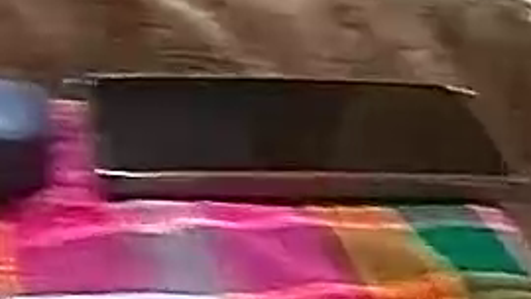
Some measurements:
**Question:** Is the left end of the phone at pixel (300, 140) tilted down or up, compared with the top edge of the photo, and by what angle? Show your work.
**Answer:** Ends: left (77, 137); right (522, 151)
Result: 2 degrees up.

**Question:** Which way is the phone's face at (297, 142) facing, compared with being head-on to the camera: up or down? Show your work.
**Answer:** Normal (right, down, forward): (0.17, -0.85, -0.51)
Result: Up.

